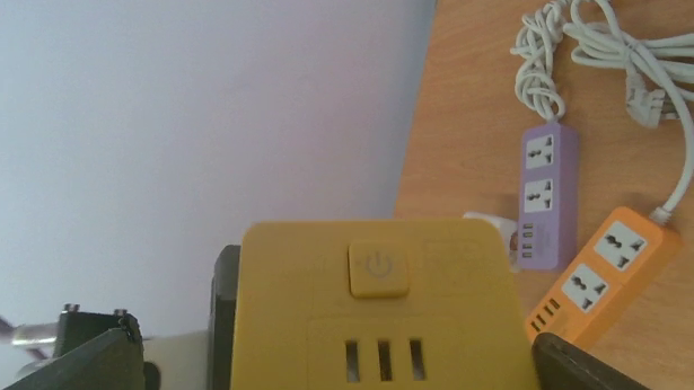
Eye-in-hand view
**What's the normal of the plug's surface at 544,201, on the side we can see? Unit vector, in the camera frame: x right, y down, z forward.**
x=-0.85, y=-0.22, z=-0.48

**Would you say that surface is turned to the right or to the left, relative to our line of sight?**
left

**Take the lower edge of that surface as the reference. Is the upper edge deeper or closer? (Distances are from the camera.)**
deeper

